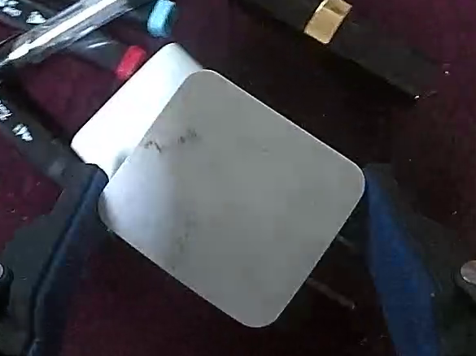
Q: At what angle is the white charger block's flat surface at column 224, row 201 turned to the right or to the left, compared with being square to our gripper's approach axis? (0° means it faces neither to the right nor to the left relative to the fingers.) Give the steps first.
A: Normal (right, down, forward): x=-0.10, y=-0.04, z=-0.99
Fingers: x=-0.03, y=-0.49, z=0.87
Result: 9 degrees left
